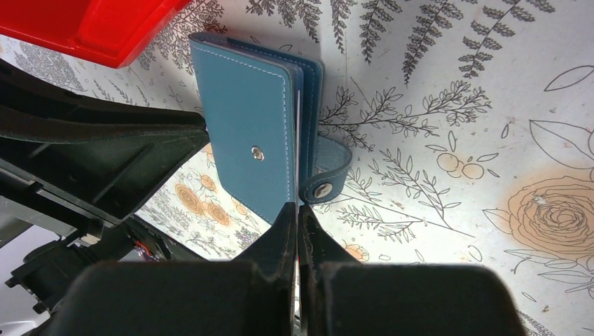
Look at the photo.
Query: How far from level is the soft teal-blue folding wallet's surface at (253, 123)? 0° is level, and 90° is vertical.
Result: 9 degrees
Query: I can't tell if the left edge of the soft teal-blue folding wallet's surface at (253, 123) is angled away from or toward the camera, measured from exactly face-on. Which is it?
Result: away from the camera
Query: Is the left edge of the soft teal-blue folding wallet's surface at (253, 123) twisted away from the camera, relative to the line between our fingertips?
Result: yes
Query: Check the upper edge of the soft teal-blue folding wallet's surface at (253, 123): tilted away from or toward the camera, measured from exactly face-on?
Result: toward the camera
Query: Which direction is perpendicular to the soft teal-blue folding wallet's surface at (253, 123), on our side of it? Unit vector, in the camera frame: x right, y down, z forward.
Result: x=-0.66, y=0.46, z=-0.59
